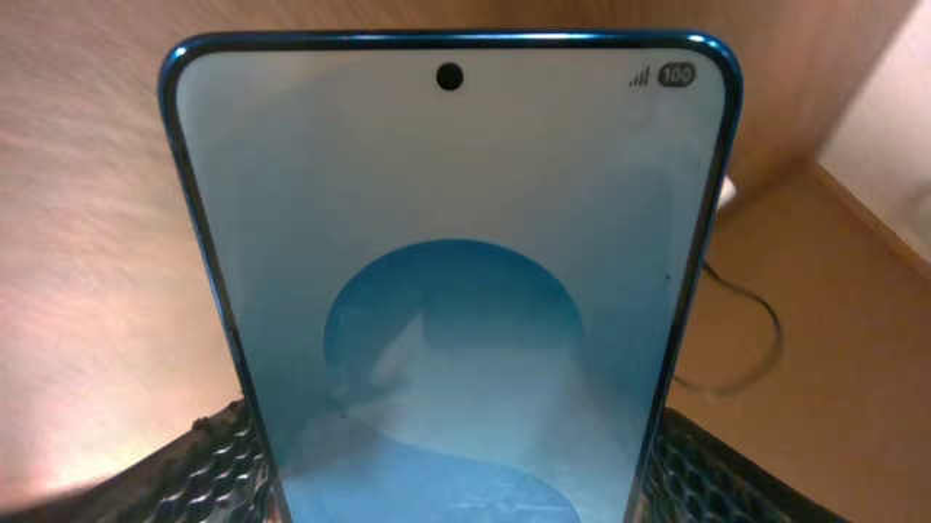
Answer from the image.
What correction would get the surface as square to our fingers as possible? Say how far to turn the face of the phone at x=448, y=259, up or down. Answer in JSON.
{"turn": "none", "degrees": 0}
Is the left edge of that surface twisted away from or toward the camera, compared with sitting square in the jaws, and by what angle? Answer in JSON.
{"direction": "none", "degrees": 0}
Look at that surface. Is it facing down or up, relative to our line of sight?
down
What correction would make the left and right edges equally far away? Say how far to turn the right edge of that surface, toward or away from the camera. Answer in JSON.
{"turn": "away", "degrees": 2}
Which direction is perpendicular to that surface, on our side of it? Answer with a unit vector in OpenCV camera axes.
(0.00, 0.43, -0.90)
